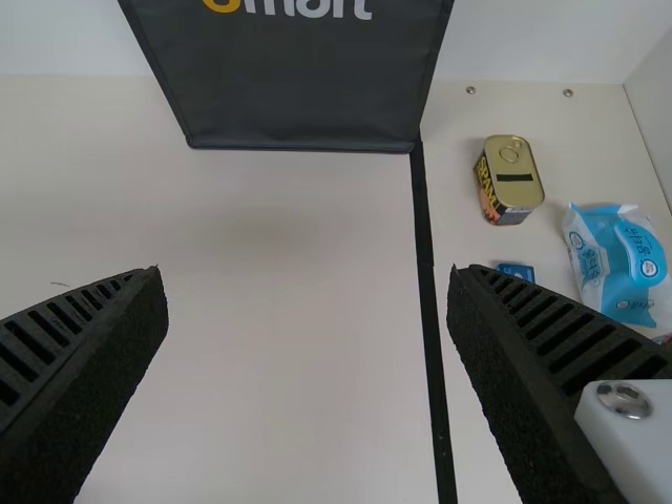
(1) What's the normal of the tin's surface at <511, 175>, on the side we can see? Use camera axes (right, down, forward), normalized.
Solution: (0.01, -0.43, -0.90)
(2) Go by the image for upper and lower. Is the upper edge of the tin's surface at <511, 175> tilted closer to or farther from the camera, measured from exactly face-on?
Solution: Farther.
